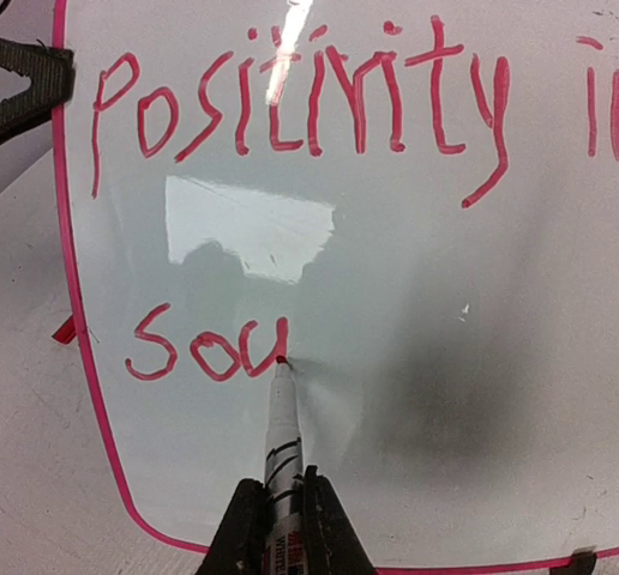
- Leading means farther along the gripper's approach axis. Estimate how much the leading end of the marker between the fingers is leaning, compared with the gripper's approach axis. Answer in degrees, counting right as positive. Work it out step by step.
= Ends: upper (281, 356); lower (287, 574)
Axis, lower to upper (right, down, forward): [-0.08, -0.33, 0.94]
Fingers: [-0.06, -0.45, 0.89]
Result: -1
